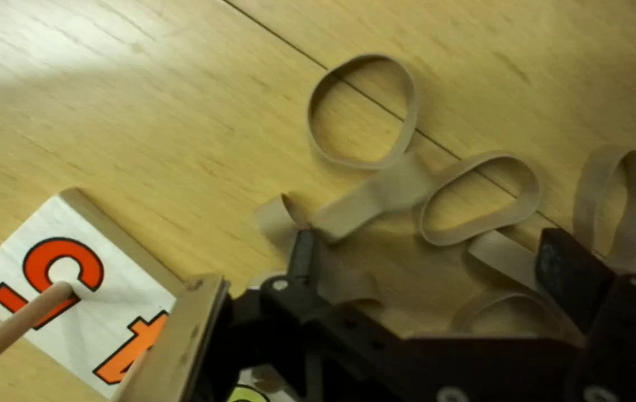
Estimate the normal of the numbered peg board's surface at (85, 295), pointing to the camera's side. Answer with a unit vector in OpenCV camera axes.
[-0.01, 0.26, -0.97]

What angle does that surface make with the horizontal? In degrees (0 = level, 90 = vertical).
1 degree

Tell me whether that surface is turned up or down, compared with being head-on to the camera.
down

